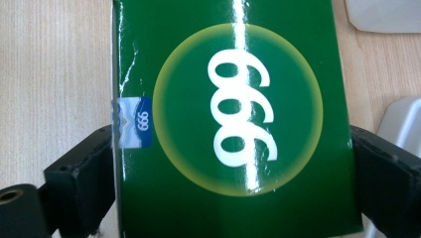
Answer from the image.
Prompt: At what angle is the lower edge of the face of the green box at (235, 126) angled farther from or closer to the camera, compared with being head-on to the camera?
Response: closer by 4 degrees

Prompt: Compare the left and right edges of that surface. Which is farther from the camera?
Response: right

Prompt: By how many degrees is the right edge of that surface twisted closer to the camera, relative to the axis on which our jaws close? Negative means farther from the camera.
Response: -5

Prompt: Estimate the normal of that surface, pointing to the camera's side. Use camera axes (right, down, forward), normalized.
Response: [0.10, -0.11, -0.99]

